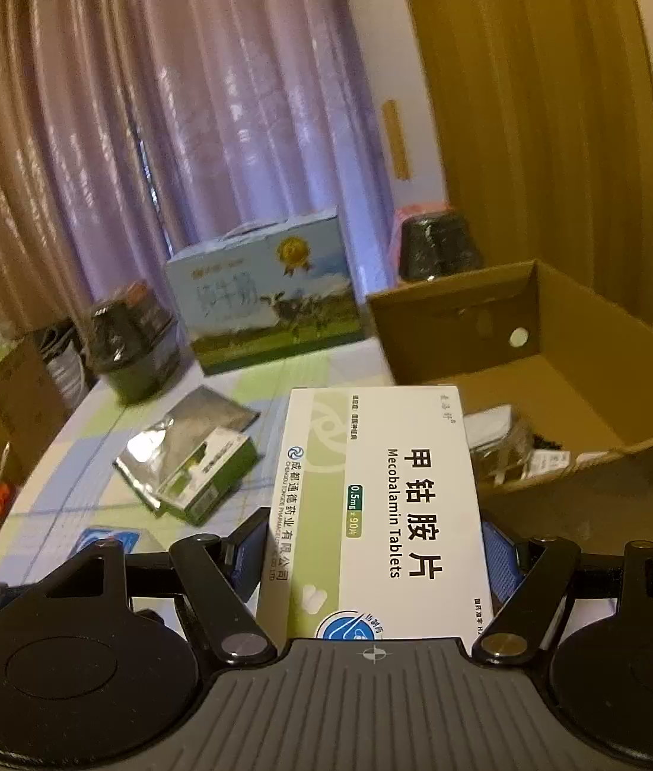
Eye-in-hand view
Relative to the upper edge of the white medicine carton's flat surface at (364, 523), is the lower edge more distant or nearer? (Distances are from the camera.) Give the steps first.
Normal (right, down, forward): (-0.10, -0.74, -0.67)
Result: Nearer.
